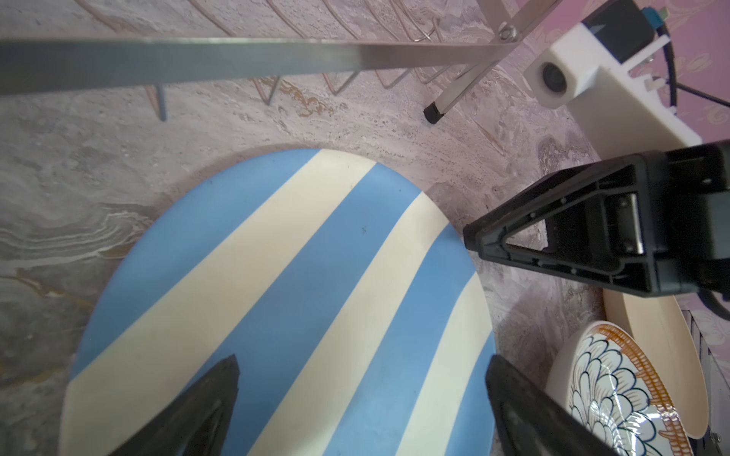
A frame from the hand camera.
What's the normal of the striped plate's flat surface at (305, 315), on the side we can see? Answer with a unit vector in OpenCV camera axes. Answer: [0.50, -0.26, -0.82]
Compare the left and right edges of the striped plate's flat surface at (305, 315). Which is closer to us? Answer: The left edge
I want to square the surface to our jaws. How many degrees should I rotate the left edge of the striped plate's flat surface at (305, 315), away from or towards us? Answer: Turn it away from us by 29 deg
